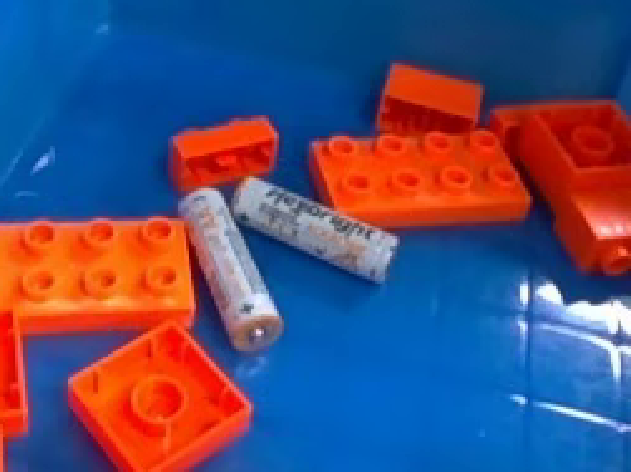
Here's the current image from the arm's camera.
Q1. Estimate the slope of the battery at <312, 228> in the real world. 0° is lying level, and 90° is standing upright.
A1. 3°

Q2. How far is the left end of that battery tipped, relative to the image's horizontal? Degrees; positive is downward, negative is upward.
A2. -24

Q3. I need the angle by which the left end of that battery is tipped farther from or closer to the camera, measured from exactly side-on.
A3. 9° farther

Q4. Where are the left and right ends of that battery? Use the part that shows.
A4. <235, 194> and <391, 264>

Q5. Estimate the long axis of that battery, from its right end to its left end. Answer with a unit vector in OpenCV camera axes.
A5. x=-0.90, y=-0.40, z=0.15

